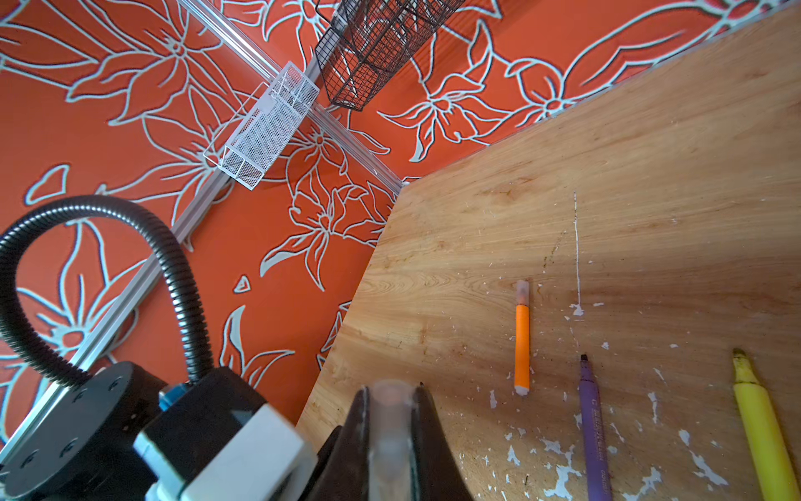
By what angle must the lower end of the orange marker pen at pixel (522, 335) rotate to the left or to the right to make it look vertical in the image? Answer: 0 degrees
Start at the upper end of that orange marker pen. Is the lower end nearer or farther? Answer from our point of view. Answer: nearer
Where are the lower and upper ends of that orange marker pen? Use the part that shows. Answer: (522, 395) and (522, 280)
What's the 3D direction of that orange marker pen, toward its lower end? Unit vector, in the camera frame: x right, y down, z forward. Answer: (-0.24, 0.81, -0.54)
